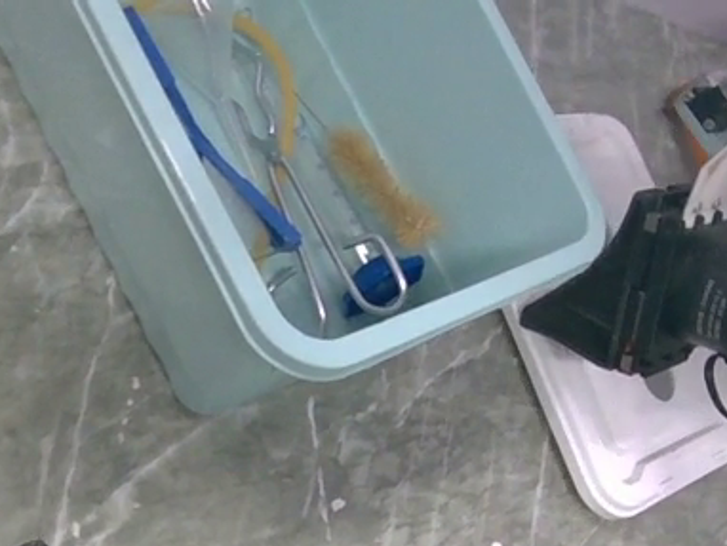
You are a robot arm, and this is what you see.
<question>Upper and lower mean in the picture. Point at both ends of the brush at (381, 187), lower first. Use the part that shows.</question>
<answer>(428, 242) and (332, 131)</answer>
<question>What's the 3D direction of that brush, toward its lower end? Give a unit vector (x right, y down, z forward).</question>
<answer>x=0.58, y=0.69, z=-0.43</answer>
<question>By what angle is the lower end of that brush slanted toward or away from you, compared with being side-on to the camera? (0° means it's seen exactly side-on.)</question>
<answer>29° toward me</answer>
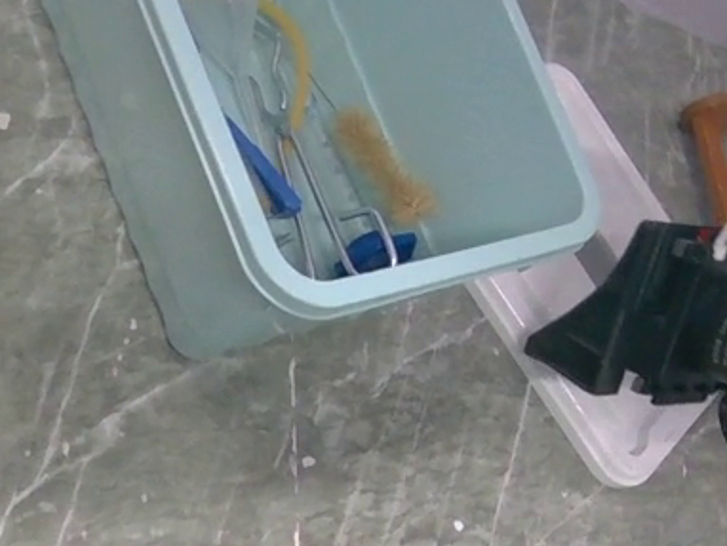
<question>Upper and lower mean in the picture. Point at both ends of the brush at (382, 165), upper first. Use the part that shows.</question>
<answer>(339, 109) and (423, 221)</answer>
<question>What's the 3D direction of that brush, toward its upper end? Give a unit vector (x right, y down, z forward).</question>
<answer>x=-0.53, y=-0.74, z=0.41</answer>
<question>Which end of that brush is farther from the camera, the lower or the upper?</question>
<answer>the upper end</answer>
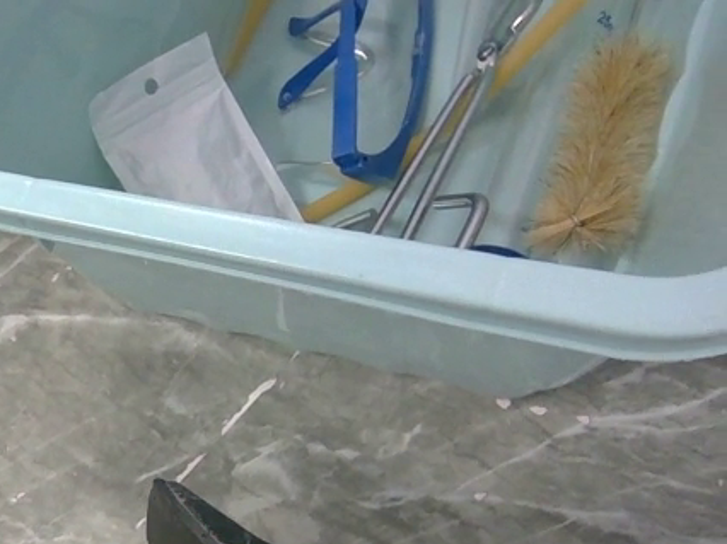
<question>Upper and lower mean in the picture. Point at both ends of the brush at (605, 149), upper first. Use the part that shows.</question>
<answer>(637, 31) and (577, 255)</answer>
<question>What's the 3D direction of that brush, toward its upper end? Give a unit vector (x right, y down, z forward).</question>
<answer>x=0.24, y=-0.75, z=0.61</answer>
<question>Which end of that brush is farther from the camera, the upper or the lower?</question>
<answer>the upper end</answer>
